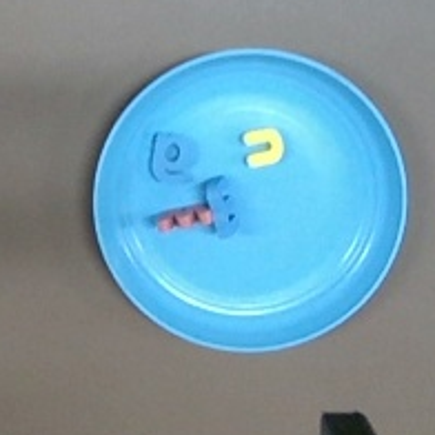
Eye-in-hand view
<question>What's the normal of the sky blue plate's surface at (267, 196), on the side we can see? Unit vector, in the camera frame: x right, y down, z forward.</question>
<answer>[0.06, 0.25, -0.97]</answer>
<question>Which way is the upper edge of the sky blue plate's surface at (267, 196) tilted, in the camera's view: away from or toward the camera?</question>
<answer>toward</answer>
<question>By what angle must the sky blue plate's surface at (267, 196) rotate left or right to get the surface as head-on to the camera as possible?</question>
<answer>turn it 7° left</answer>
